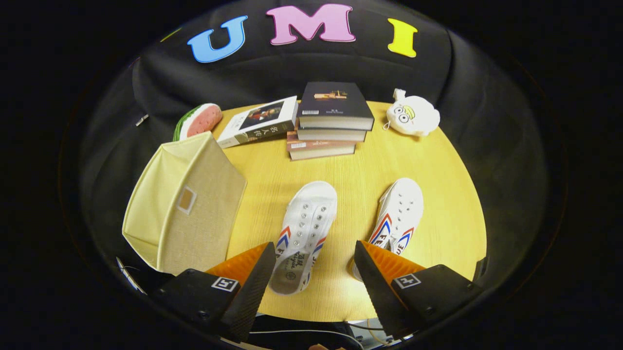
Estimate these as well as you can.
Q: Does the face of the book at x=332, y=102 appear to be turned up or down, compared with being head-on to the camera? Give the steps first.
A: Normal (right, down, forward): x=-0.06, y=-0.58, z=-0.82
Result: up
